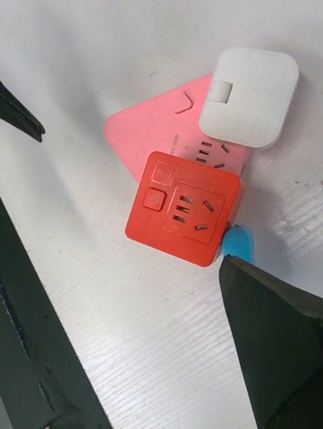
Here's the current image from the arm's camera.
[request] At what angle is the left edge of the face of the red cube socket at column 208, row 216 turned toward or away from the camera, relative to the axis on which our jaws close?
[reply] 21° away
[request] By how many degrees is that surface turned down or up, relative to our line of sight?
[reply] 1° up
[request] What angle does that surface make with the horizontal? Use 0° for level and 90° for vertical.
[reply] 12°
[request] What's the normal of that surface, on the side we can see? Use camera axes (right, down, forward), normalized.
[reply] (-0.24, -0.02, -0.97)
